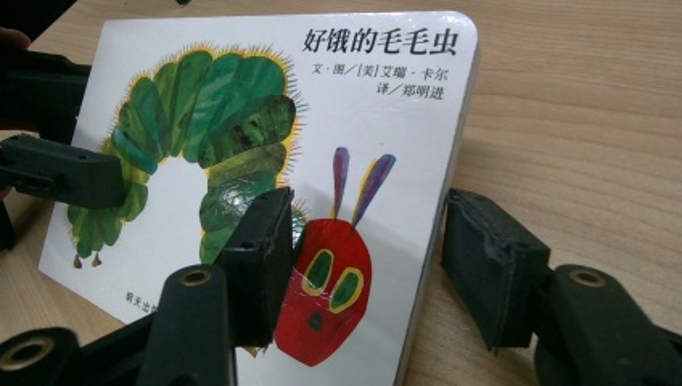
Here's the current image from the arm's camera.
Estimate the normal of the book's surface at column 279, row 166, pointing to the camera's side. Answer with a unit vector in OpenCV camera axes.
x=-0.40, y=-0.14, z=-0.91
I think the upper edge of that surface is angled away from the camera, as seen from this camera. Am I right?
yes
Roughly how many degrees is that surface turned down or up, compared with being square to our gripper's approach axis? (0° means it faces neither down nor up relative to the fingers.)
26° up
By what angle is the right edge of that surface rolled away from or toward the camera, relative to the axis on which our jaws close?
24° toward
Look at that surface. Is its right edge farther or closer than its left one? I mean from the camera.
closer
